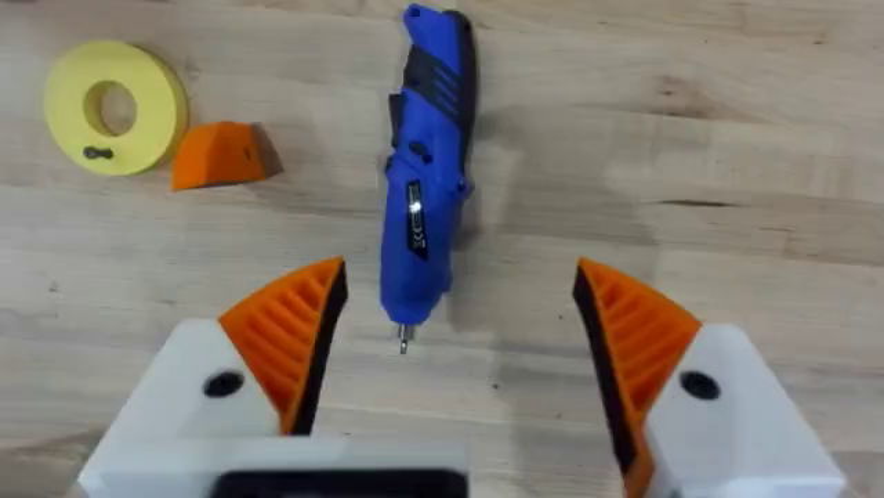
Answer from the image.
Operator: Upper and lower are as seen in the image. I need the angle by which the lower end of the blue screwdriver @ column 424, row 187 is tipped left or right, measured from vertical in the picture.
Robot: 7° left
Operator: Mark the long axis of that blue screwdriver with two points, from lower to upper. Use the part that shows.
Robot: column 403, row 353 and column 447, row 9
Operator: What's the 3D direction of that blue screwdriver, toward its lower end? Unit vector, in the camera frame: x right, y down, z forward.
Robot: x=-0.13, y=0.98, z=0.13
